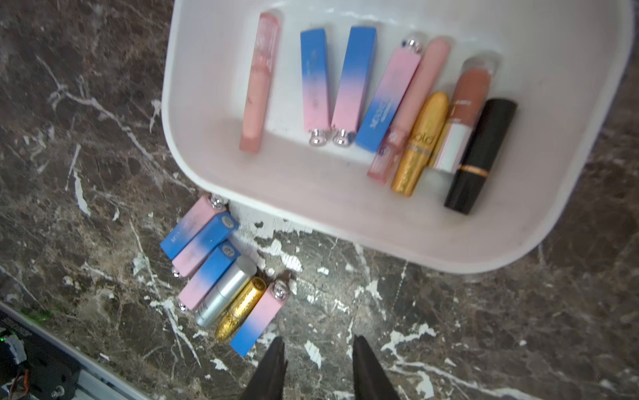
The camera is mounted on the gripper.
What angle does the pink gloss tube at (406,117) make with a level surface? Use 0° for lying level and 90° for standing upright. 1°.
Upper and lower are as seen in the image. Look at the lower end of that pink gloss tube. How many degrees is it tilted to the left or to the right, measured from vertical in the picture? 26° to the left.
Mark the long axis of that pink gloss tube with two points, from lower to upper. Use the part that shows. (375,180) and (444,37)
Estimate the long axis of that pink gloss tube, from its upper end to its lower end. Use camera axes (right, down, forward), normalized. x=-0.42, y=0.89, z=0.20
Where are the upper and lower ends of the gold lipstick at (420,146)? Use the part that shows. (442,92) and (401,194)
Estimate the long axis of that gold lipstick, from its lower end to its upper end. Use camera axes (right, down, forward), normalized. x=0.32, y=-0.92, z=-0.23
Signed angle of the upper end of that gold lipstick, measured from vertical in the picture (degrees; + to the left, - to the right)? -22
